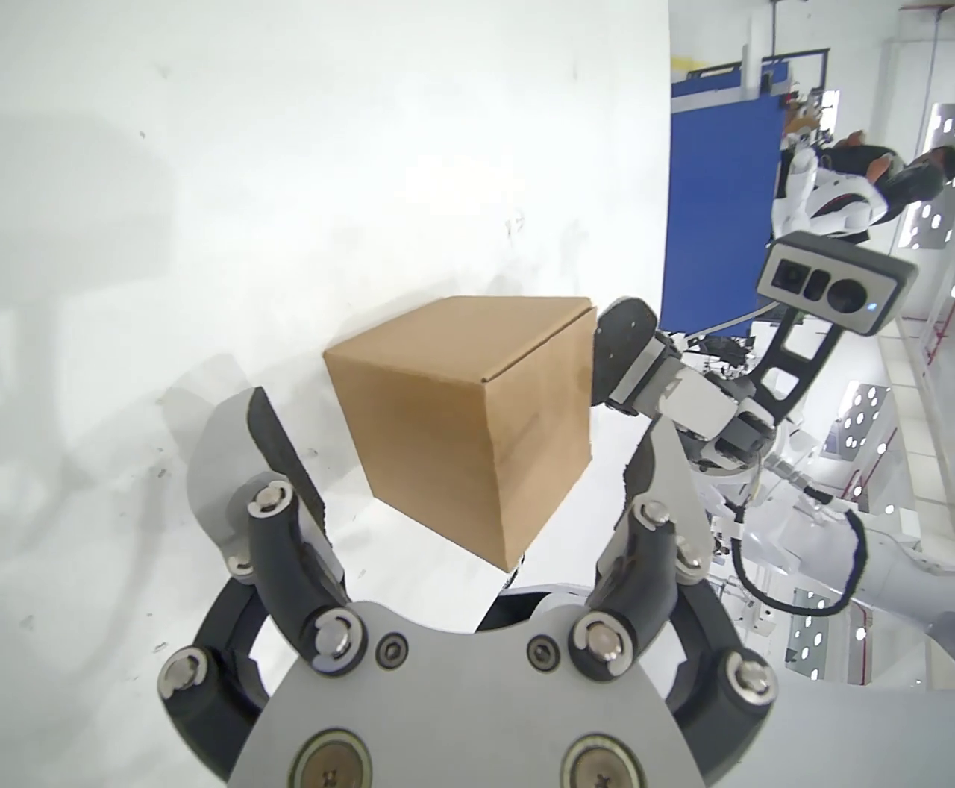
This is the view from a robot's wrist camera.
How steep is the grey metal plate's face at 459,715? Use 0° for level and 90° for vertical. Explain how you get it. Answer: Normal (right, down, forward): (-0.07, -0.91, -0.40)
Up: (0.80, 0.17, -0.58)
Result: 89 degrees
